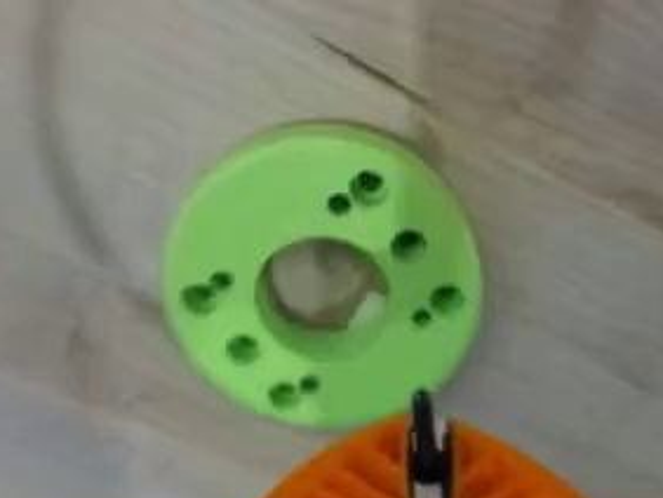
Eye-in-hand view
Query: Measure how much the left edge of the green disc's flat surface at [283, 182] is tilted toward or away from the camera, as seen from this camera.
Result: 6° away
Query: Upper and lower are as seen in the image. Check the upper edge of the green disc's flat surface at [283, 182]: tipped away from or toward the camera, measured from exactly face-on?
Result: Toward
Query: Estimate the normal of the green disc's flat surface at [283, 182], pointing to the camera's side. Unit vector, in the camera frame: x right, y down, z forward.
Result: (-0.06, 0.40, -0.92)
